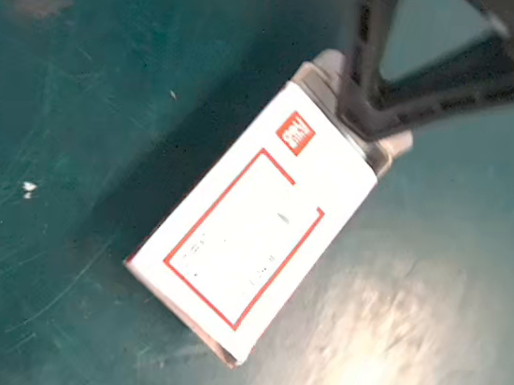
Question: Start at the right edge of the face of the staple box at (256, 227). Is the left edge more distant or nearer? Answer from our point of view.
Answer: nearer

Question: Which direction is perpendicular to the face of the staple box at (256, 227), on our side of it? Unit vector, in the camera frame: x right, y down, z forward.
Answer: x=0.28, y=-0.10, z=-0.95

